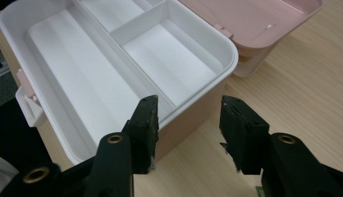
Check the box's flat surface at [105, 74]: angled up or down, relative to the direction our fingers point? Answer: up
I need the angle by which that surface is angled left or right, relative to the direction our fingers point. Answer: left by 3 degrees
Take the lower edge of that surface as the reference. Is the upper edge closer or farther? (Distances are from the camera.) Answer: farther
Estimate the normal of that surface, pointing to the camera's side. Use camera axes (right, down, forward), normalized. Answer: x=-0.05, y=-0.41, z=-0.91
